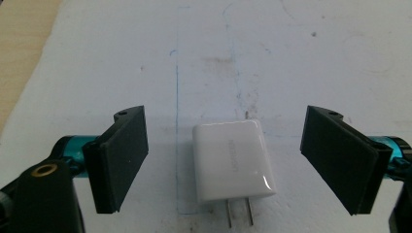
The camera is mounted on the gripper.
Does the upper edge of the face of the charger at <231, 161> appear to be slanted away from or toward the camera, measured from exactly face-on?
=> Away
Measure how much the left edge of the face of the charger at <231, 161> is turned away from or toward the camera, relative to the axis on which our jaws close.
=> 1 degree toward
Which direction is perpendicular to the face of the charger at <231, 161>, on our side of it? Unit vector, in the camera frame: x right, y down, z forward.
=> (0.02, -0.45, -0.89)
